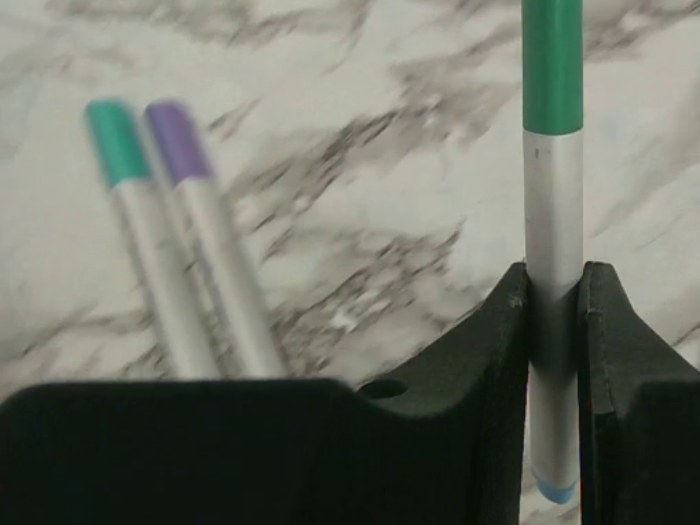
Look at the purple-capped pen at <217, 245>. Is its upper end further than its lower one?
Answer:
yes
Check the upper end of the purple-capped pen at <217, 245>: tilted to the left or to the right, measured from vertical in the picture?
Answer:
left
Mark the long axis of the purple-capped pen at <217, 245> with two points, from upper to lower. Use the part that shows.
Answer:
<164, 100> and <269, 382>
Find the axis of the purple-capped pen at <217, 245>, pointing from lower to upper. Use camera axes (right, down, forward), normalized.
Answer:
x=-0.35, y=-0.93, z=0.12
